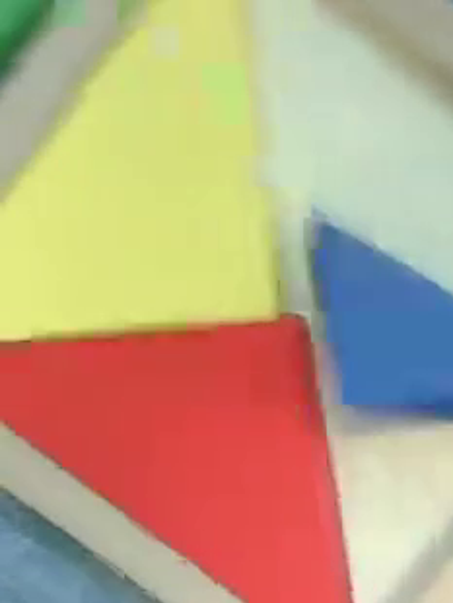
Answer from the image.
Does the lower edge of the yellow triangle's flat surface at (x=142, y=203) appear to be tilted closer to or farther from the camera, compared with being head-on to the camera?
closer to the camera
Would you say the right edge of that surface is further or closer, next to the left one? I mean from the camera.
closer
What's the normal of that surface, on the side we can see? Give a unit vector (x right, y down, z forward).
(-0.37, -0.11, -0.92)
